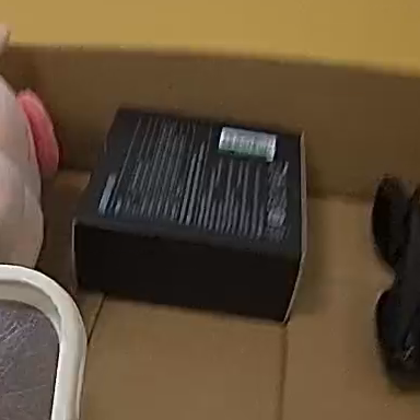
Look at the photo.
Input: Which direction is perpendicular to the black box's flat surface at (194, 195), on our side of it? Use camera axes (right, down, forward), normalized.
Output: x=0.11, y=-0.76, z=-0.64
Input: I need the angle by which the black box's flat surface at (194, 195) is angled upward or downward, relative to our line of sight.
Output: upward by 51 degrees
